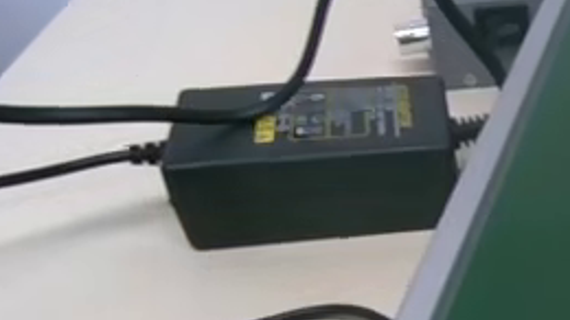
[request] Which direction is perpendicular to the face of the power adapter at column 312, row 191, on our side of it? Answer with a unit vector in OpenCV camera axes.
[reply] (-0.08, 0.47, -0.88)
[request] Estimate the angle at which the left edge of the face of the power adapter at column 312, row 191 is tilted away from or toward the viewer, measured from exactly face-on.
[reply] 4° away from the viewer
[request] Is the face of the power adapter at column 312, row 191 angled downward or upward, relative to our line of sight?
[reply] Downward
